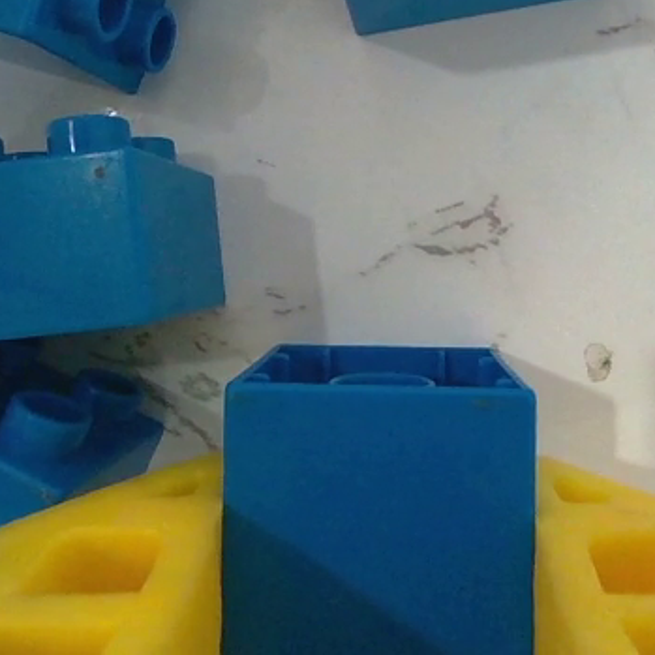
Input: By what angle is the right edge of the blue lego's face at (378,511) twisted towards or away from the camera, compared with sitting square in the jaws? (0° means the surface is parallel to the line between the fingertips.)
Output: Towards by 1°.
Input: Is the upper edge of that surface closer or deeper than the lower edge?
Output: Closer.
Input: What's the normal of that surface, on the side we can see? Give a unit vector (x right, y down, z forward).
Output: [-0.09, 0.13, -0.99]
